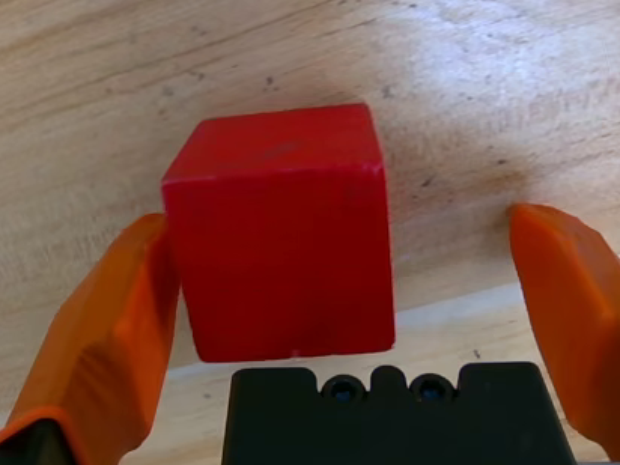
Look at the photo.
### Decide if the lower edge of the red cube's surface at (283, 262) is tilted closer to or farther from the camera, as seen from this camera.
Farther

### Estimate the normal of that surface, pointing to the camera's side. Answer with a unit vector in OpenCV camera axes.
x=-0.02, y=0.47, z=-0.88

